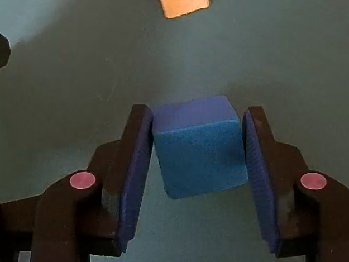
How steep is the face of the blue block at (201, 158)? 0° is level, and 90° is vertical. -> 54°
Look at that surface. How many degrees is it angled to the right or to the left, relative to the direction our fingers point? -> 8° right
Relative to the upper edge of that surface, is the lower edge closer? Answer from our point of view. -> no
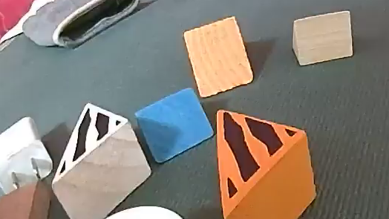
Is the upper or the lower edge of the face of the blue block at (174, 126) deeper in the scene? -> upper
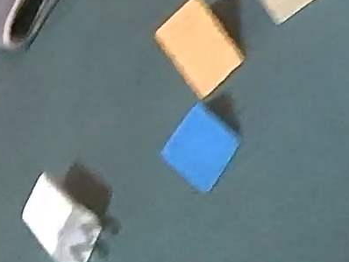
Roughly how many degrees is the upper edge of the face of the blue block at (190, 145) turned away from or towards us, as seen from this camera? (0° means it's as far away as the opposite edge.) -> 0°
